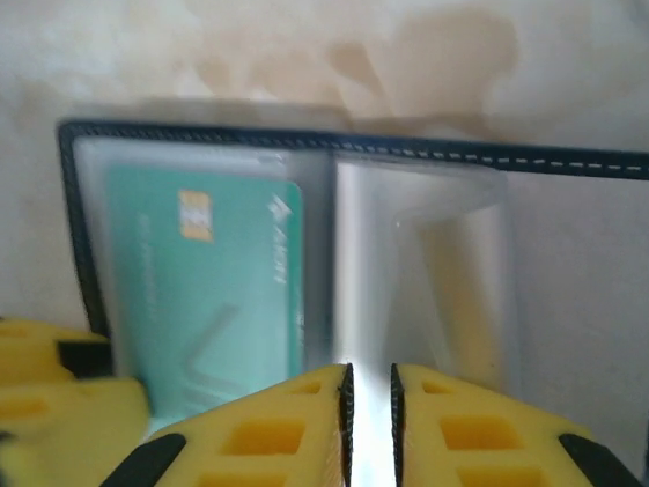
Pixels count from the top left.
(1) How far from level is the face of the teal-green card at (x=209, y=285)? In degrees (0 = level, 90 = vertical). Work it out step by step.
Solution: Normal (right, down, forward): [-0.45, 0.24, -0.86]
Up: [-0.45, 0.25, -0.86]
Result: 1 degree
